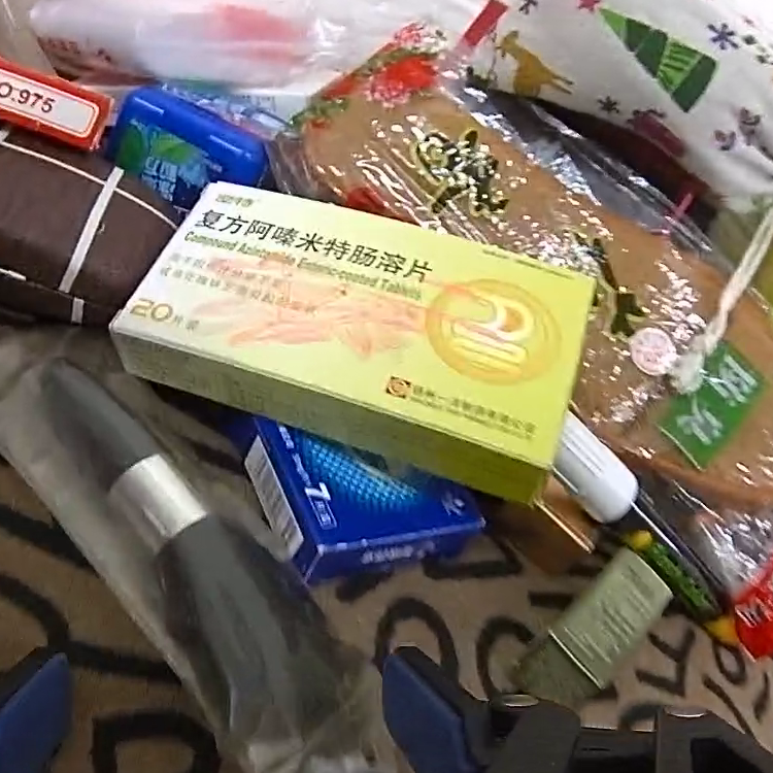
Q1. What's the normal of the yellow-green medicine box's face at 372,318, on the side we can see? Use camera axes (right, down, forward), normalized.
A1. x=0.04, y=-0.59, z=-0.81

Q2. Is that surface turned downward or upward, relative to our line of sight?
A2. upward

